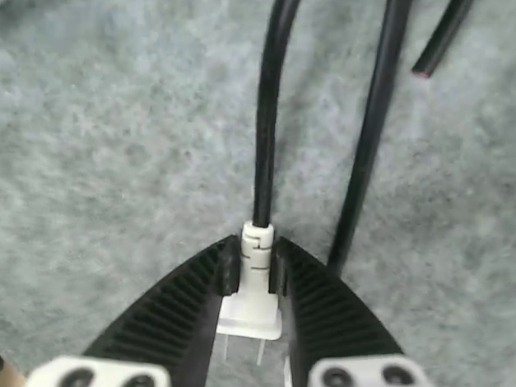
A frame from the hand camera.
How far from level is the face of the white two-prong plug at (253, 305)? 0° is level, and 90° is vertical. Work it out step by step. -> Normal (right, down, forward): [-0.06, 0.38, -0.92]
Up: [0.00, 0.46, -0.89]
Result: 6 deg
